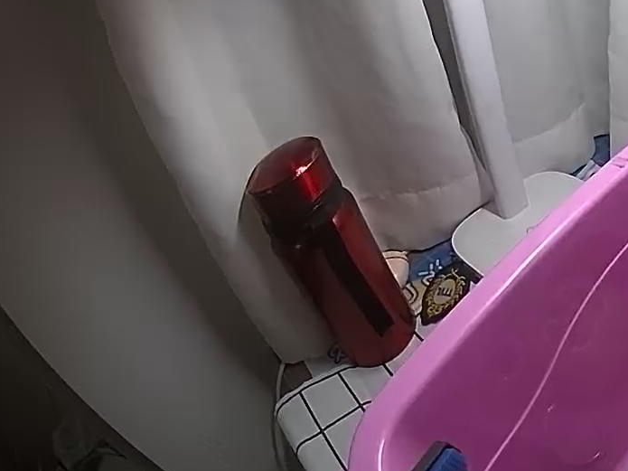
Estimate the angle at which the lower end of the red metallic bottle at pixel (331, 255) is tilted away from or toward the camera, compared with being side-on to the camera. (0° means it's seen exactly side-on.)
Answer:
Away by 29°
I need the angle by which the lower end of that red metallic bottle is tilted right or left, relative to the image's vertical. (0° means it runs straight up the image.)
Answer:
Right by 30°
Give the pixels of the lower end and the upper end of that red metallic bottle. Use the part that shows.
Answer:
(395, 358) and (275, 147)
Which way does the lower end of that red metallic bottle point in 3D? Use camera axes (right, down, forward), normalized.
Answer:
(0.48, 0.77, 0.42)
